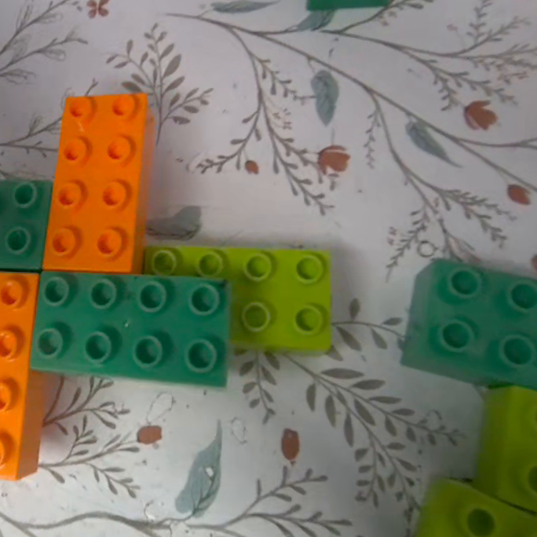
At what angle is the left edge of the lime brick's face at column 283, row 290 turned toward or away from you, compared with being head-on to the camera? 7 degrees toward me
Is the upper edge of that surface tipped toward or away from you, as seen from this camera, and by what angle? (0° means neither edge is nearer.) 11 degrees away from me
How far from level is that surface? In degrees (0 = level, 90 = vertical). 4 degrees
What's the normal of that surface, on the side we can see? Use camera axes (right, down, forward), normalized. [0.10, -0.23, -0.97]
